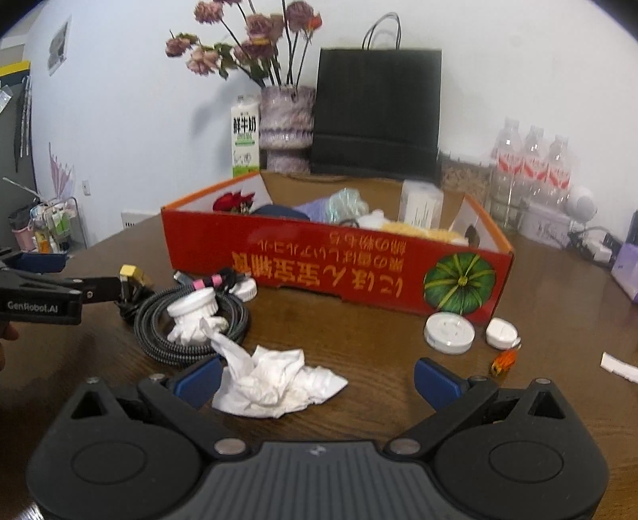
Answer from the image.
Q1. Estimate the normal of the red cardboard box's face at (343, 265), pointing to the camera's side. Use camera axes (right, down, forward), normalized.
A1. x=-0.29, y=0.45, z=-0.85

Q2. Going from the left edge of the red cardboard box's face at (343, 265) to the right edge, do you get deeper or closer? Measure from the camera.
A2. closer

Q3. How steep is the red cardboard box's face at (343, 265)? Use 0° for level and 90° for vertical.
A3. 87 deg

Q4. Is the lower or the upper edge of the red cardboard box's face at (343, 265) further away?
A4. lower

